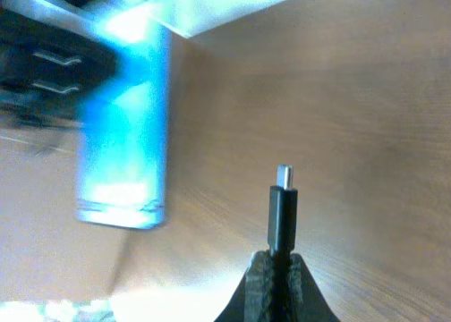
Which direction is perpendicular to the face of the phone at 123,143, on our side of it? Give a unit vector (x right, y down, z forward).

(-0.59, -0.01, -0.81)

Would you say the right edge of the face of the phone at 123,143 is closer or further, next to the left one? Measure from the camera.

Closer.

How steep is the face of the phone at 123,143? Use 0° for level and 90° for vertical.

25 degrees.

